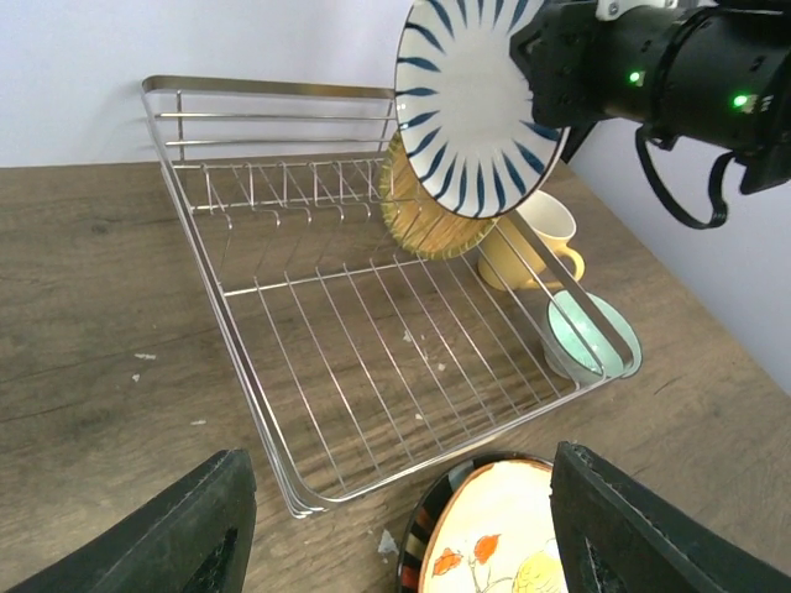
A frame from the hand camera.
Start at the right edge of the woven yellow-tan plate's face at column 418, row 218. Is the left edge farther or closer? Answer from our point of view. farther
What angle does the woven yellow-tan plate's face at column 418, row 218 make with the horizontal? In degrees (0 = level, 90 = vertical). 77°
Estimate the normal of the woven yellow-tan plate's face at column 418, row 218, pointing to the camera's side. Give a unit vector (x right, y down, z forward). [-0.72, 0.04, -0.69]
